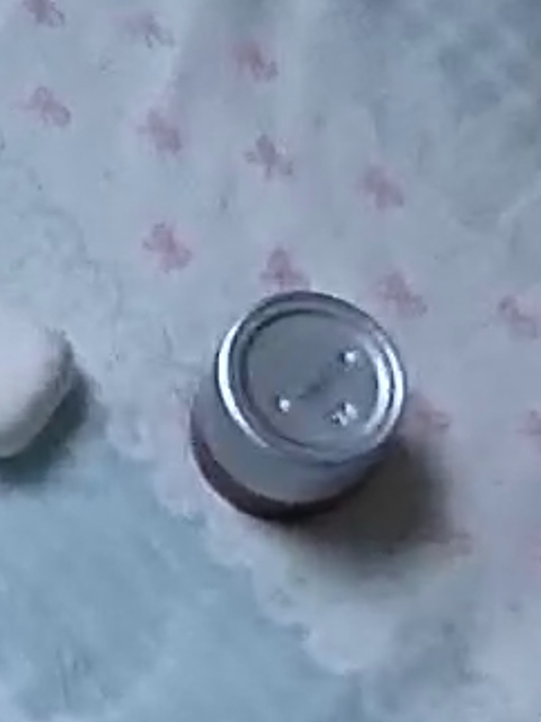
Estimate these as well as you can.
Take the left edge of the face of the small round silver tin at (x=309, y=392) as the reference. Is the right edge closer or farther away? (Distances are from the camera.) Farther away.
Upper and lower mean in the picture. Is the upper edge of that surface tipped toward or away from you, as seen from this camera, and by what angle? 25° away from me.
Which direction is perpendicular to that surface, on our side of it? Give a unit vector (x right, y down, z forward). [0.21, -0.44, -0.87]
